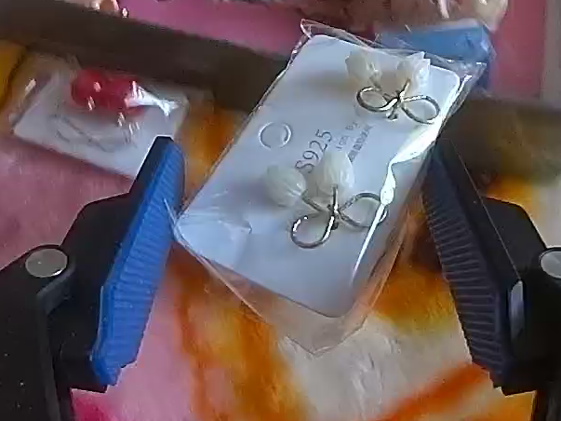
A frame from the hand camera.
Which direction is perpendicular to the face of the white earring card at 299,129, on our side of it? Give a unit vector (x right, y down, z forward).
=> (-0.16, -0.49, -0.86)
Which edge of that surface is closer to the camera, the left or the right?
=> right
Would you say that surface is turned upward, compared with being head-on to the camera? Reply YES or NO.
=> YES
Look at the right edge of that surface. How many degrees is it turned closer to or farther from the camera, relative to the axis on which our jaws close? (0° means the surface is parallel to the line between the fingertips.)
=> closer by 8°
